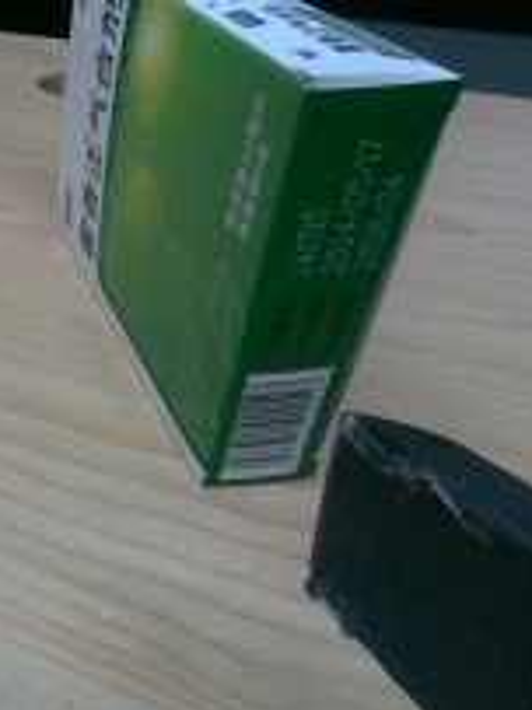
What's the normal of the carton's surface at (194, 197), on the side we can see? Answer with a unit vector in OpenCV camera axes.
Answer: (-0.87, 0.10, -0.49)
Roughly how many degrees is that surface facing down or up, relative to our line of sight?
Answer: Down by 6 deg.
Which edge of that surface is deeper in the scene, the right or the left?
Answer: The left edge.
